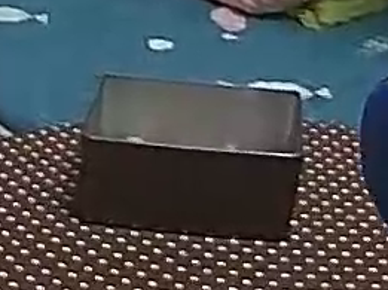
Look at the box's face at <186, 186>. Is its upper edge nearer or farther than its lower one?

nearer

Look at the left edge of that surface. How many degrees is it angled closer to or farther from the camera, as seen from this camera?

farther by 4 deg

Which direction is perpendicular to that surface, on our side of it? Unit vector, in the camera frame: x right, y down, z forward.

(-0.05, 0.51, -0.86)

